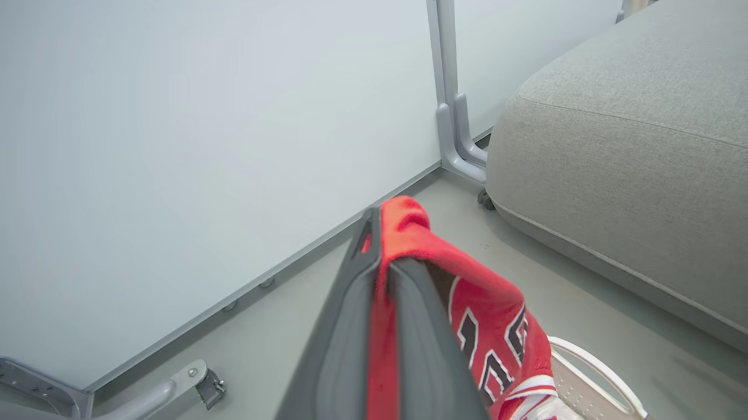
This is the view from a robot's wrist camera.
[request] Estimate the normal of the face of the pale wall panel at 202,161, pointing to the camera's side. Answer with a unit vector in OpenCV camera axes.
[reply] [0.57, 0.42, -0.70]
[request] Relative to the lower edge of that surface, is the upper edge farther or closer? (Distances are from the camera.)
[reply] closer
